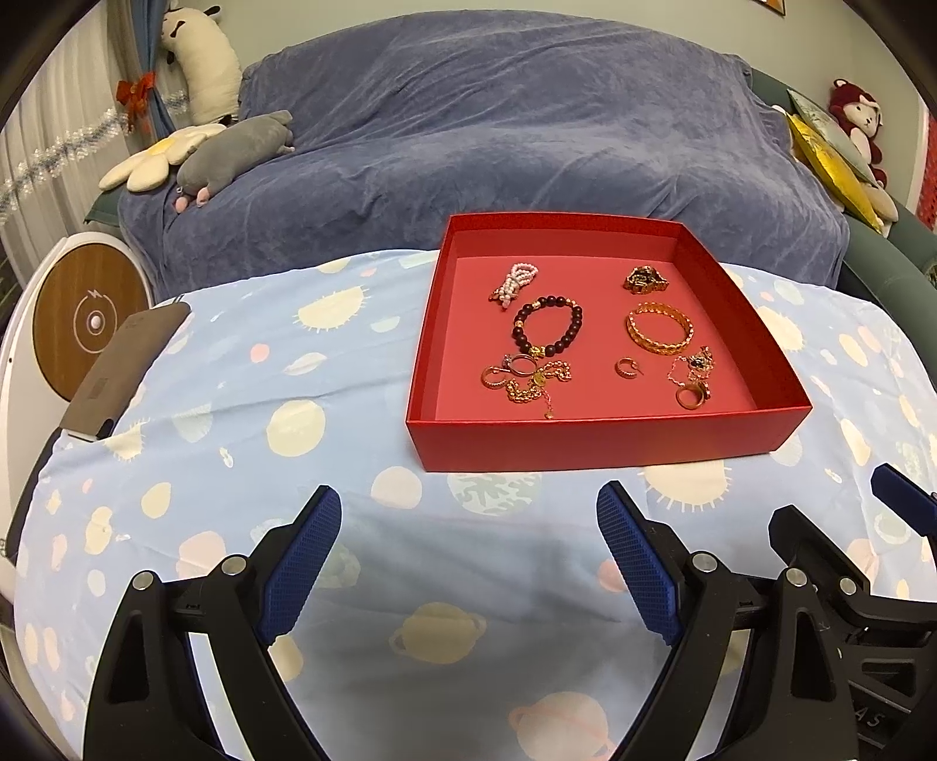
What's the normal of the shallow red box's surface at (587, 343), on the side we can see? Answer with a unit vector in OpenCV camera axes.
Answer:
[-0.08, -0.65, -0.76]
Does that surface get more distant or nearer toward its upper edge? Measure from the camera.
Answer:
more distant
